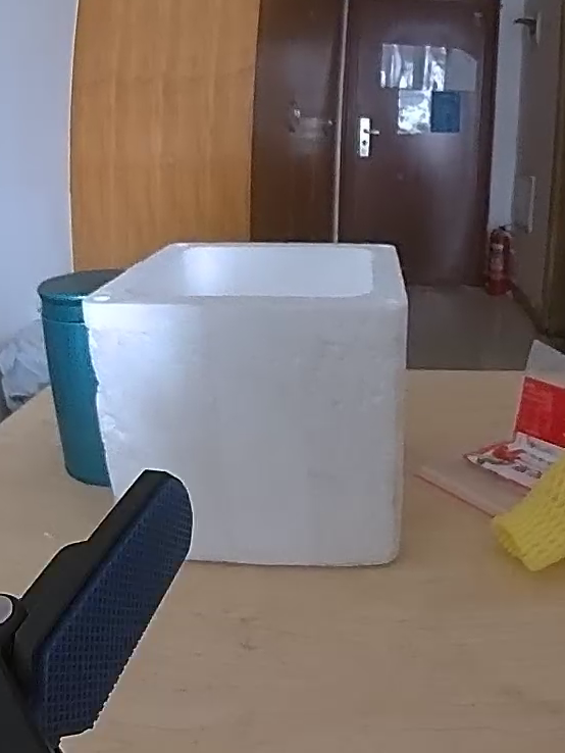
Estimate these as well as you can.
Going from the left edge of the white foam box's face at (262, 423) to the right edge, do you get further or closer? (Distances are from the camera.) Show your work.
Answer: Normal (right, down, forward): (-0.13, 0.37, -0.92)
Result: Closer
